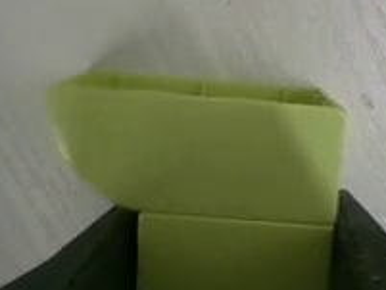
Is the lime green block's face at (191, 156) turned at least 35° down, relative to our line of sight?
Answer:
No.
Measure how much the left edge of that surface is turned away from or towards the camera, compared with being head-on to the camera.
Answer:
Away by 5°.
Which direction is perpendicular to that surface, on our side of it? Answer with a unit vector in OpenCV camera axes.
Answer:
x=-0.09, y=0.23, z=-0.97
